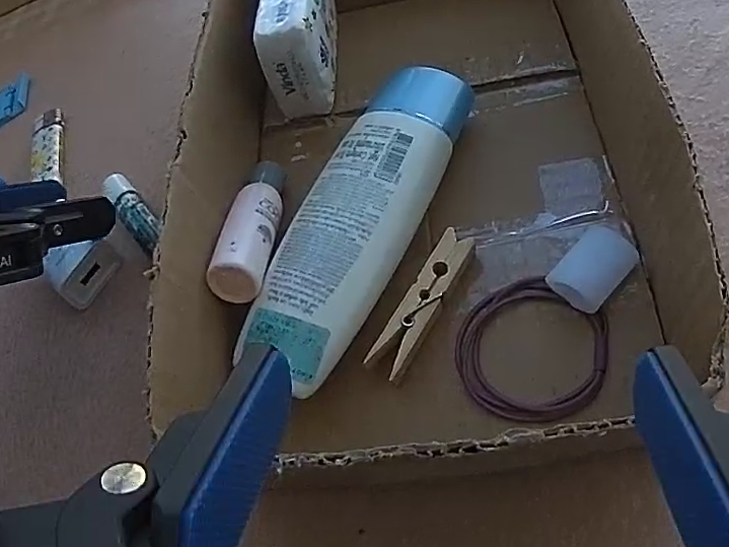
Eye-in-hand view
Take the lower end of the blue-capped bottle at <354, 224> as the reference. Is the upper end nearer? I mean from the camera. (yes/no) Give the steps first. Ends: upper <442, 68>; lower <269, 382>
Axis, lower to upper (right, down, forward): (0.44, -0.84, 0.30)
Result: no
